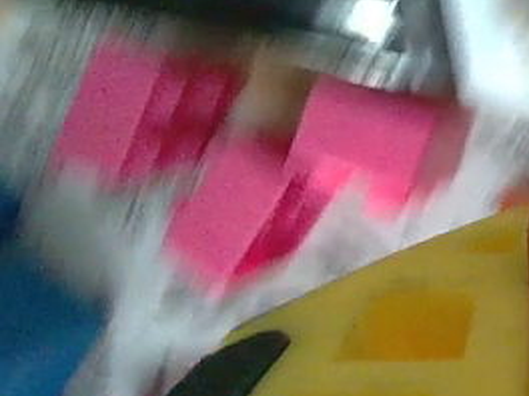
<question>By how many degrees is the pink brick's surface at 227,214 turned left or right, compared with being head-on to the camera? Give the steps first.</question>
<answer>Normal (right, down, forward): (-0.54, 0.11, -0.84)
Result: 35° left</answer>
